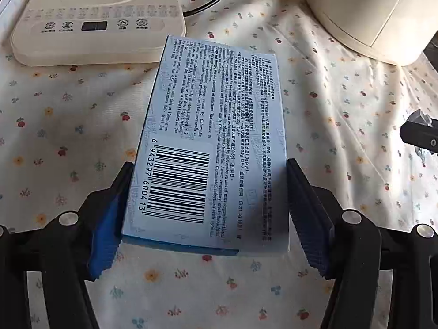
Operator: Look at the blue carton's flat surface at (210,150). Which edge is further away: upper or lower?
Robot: Upper.
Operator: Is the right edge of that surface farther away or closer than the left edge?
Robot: Farther away.
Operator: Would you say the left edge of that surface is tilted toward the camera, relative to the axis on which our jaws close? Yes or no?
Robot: Yes.
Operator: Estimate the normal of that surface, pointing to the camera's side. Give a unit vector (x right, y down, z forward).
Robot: (0.24, -0.40, -0.88)
